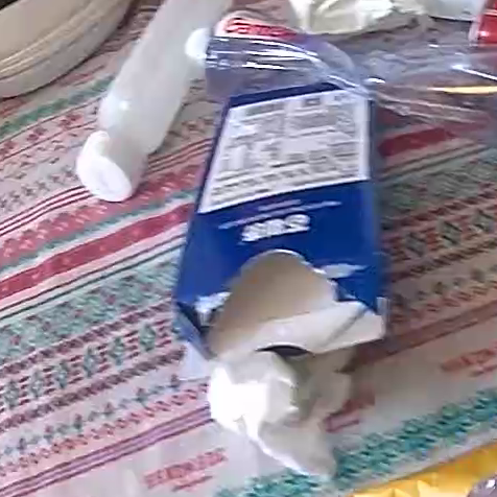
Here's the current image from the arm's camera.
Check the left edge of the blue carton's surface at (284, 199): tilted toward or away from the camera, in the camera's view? away from the camera
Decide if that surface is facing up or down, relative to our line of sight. up
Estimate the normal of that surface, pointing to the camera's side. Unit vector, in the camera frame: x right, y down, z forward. [-0.30, -0.76, -0.58]
